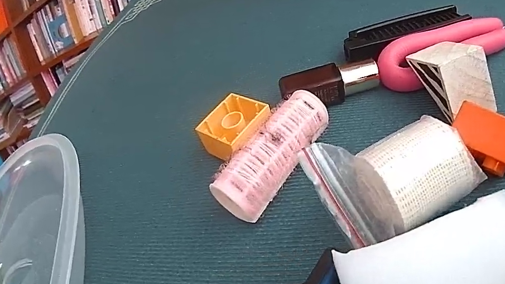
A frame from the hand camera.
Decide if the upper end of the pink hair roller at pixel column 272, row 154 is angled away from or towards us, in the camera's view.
away
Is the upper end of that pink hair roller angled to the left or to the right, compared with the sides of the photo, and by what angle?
38° right
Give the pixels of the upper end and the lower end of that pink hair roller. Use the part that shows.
column 317, row 98 and column 230, row 212
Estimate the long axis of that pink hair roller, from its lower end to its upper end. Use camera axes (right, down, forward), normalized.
(0.60, -0.69, 0.41)
